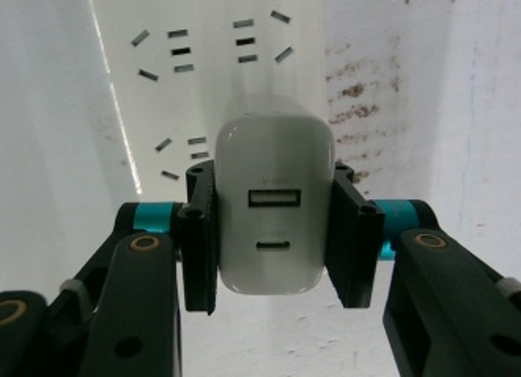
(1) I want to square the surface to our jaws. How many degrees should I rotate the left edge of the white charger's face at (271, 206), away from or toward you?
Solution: turn it 1° toward me
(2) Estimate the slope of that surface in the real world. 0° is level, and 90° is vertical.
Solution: 5°
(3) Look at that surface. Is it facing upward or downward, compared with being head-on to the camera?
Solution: downward
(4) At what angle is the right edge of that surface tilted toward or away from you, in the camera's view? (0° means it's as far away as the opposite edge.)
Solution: 6° away from me
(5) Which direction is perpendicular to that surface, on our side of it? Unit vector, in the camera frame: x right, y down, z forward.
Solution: [0.07, 0.28, -0.96]
